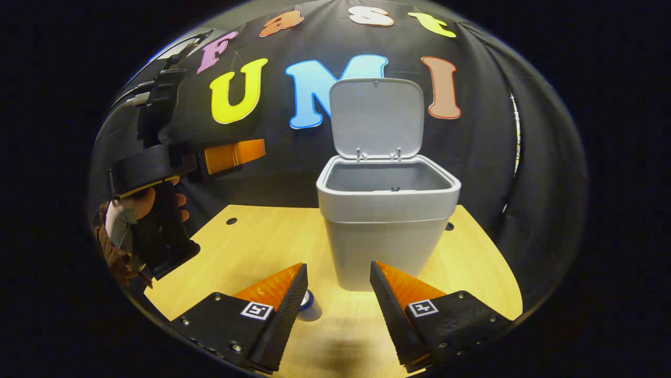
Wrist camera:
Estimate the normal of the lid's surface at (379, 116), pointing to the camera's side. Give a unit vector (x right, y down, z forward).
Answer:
[-0.13, 0.53, -0.84]
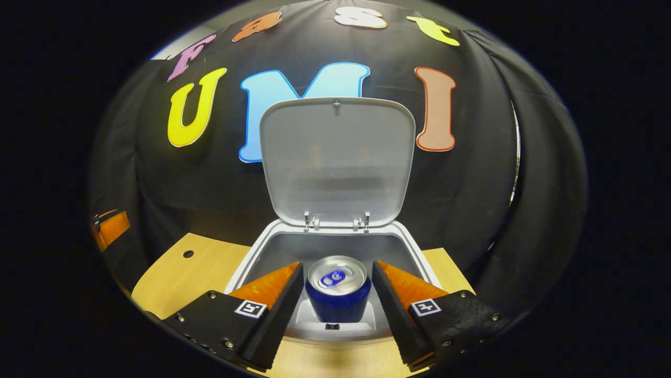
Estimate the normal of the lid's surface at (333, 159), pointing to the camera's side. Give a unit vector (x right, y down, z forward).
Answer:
[-0.04, 0.44, -0.90]
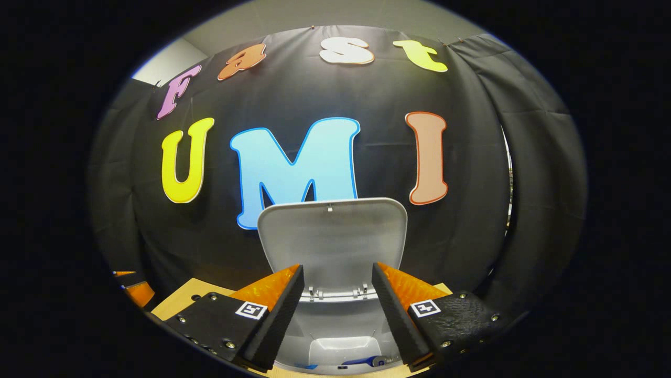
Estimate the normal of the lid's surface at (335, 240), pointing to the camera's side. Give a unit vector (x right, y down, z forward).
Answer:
[0.02, 0.24, -0.97]
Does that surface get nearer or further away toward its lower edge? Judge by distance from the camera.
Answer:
Further away
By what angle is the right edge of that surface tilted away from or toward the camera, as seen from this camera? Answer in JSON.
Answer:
{"direction": "away", "degrees": 1}
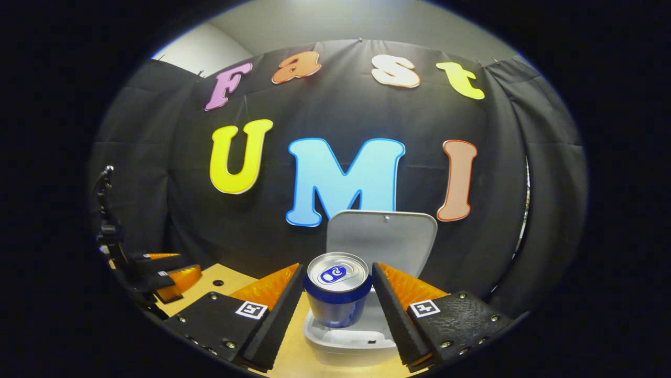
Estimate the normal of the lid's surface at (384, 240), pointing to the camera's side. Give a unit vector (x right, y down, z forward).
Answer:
[-0.17, 0.18, -0.97]
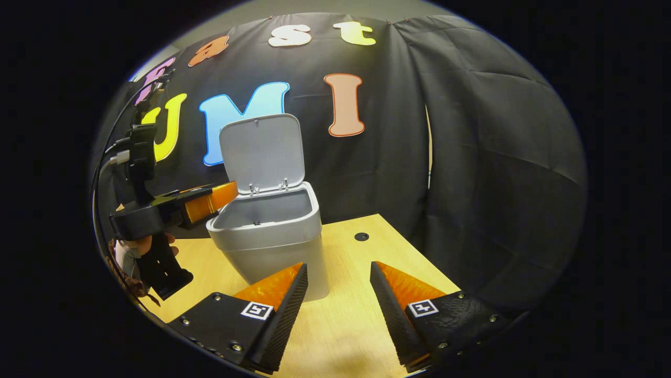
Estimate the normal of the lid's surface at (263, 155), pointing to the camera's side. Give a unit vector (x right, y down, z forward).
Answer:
[0.26, 0.42, -0.87]
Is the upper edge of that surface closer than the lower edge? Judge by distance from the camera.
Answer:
Yep
